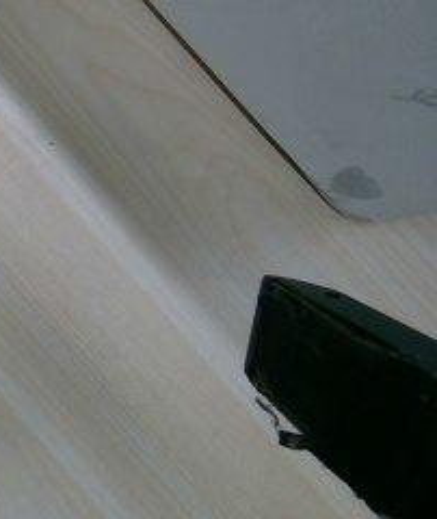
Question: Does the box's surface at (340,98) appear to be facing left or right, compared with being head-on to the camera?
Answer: left

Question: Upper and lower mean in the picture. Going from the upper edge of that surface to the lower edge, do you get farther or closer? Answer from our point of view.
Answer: farther

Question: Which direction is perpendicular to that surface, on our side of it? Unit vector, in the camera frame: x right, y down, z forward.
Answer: [-0.64, 0.65, -0.40]

